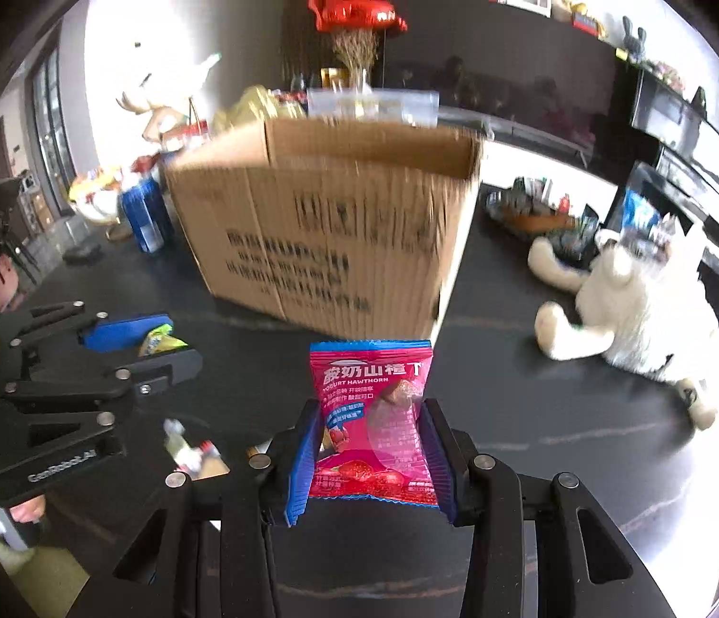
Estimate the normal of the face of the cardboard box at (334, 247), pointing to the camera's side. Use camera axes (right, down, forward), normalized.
(-0.38, 0.70, -0.61)

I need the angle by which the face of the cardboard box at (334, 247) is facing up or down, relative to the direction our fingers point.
37° down

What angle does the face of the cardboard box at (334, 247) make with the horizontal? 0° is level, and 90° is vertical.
87°

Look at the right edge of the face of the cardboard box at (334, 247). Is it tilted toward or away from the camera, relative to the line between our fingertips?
toward

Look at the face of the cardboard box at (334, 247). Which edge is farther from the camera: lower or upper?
lower

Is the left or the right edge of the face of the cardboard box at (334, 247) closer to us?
right

